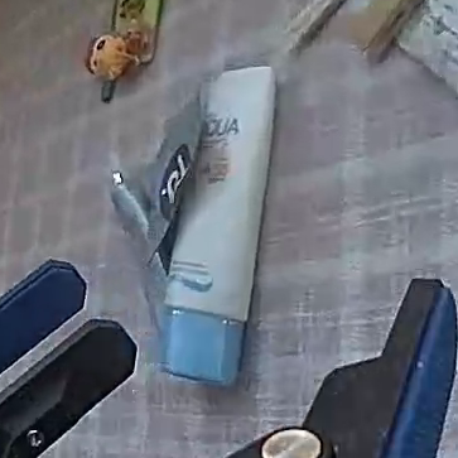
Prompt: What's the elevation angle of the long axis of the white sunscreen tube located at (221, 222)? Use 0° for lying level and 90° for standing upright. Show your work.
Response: Ends: upper (250, 63); lower (201, 381)
Axis, lower to upper (right, down, forward): [0.17, -0.98, 0.14]
Up: [-0.75, -0.19, -0.64]
Result: 2°

